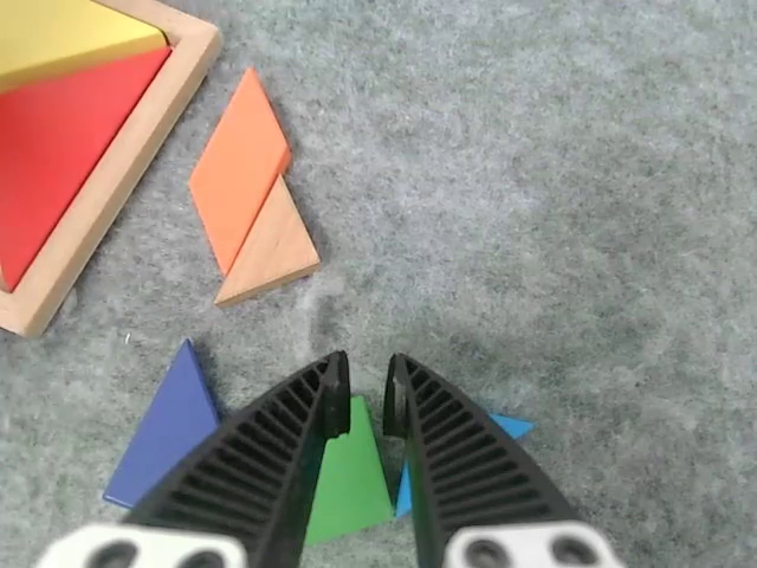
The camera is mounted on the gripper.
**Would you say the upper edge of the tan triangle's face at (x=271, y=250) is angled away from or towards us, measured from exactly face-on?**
Away.

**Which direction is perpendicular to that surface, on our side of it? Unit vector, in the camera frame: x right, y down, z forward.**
(0.02, -0.25, -0.97)

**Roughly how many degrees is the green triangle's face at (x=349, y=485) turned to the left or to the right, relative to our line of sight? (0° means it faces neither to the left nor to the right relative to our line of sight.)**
Right by 3 degrees.

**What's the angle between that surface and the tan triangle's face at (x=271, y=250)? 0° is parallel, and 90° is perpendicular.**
5 degrees.

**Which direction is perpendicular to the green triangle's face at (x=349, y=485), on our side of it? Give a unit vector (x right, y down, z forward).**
(0.10, -0.24, -0.97)

